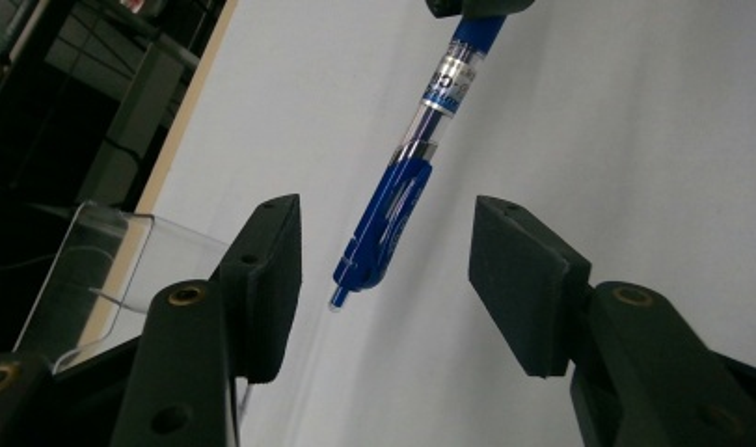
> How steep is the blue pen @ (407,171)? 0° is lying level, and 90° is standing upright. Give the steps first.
Ends: lower (339,313); upper (484,9)
Axis, upper to lower (right, down, forward): (-0.42, 0.89, 0.18)
Up: (-0.56, -0.35, -0.75)
Result: 12 deg
